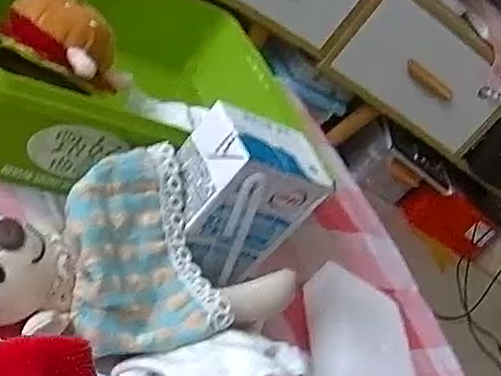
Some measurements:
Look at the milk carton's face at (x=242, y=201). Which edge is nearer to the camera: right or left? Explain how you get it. Normal (right, down, forward): [0.39, 0.71, -0.58]
Result: left
